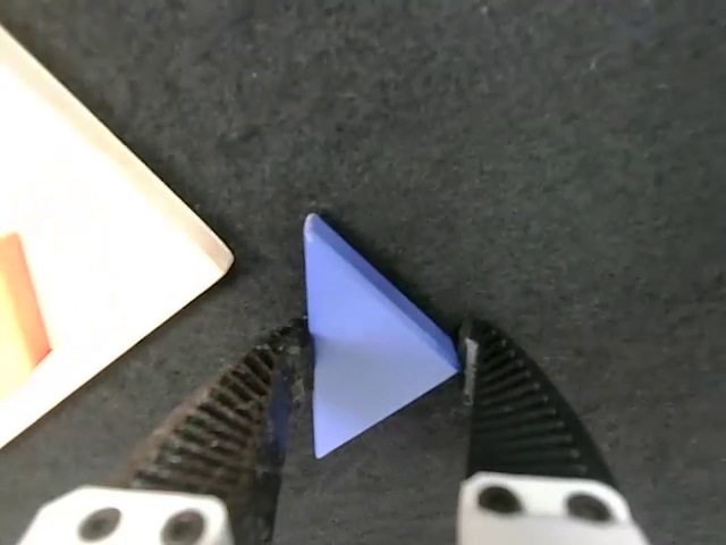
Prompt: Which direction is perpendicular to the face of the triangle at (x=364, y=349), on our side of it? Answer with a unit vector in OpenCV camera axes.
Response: [-0.07, 0.51, -0.86]

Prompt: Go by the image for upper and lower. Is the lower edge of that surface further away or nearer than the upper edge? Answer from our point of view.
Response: Further away

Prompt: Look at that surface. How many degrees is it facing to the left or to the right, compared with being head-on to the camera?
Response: To the left by 5 degrees

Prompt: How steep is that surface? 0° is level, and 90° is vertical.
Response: 0 degrees

